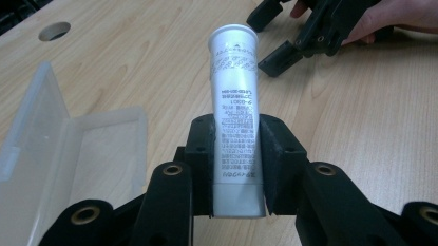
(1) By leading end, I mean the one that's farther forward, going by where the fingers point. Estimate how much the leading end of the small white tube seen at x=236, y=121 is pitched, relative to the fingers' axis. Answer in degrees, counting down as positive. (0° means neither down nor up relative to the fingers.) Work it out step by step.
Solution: Ends: upper x=231, y=24; lower x=241, y=216
Axis, lower to upper (right, down, forward): [-0.02, -0.92, 0.38]
Fingers: [-0.02, -0.30, 0.95]
Result: -50
